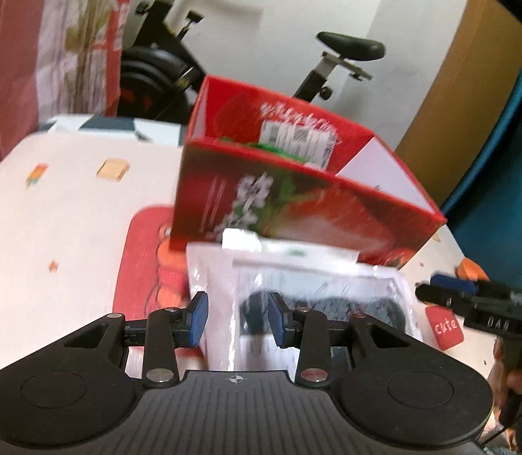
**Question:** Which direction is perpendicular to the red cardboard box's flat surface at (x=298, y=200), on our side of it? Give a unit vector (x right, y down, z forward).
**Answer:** [0.09, 0.70, -0.70]

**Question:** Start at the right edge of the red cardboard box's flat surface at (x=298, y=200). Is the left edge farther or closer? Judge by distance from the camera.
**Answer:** Closer.

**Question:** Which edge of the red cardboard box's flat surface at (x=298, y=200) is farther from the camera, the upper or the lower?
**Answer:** Lower.

